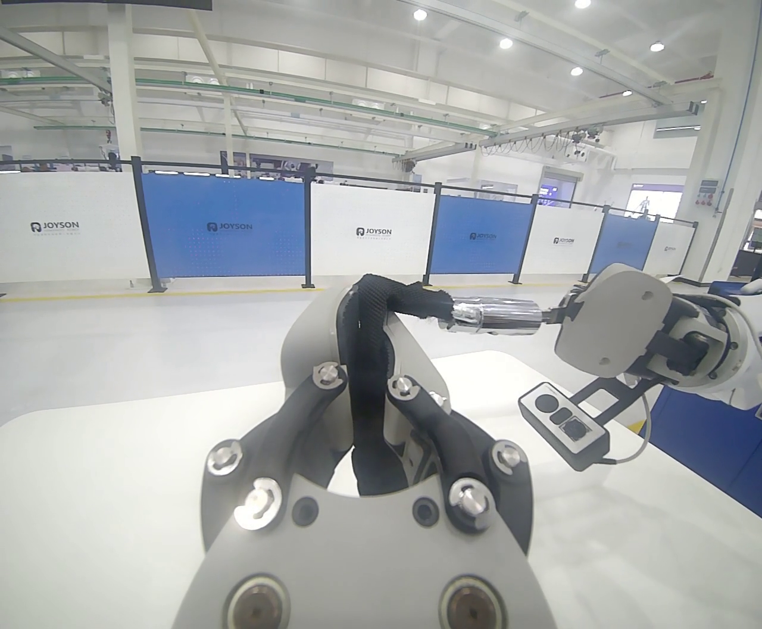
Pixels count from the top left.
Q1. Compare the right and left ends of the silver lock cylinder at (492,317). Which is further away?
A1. the right end

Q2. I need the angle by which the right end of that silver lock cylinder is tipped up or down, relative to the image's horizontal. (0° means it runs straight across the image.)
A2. 2 deg down

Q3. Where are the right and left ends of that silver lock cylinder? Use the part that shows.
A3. (543,320) and (446,315)

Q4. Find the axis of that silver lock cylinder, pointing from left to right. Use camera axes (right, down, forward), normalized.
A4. (0.97, 0.04, 0.22)

